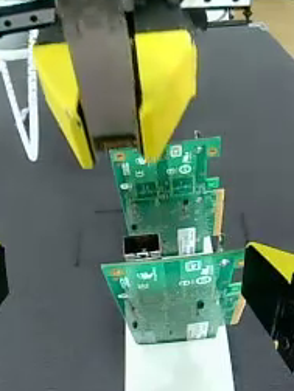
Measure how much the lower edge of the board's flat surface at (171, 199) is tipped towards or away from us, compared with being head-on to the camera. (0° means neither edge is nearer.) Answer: 49° away
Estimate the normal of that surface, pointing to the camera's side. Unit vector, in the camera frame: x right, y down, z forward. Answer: x=0.06, y=0.74, z=-0.67
